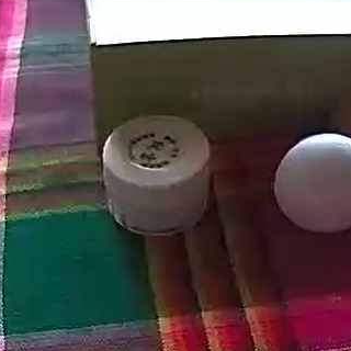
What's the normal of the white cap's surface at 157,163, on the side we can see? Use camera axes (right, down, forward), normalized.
[-0.02, -0.69, -0.72]

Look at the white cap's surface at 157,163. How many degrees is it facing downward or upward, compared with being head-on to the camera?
Upward by 45 degrees.

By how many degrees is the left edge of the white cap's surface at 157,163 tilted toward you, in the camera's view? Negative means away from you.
-3

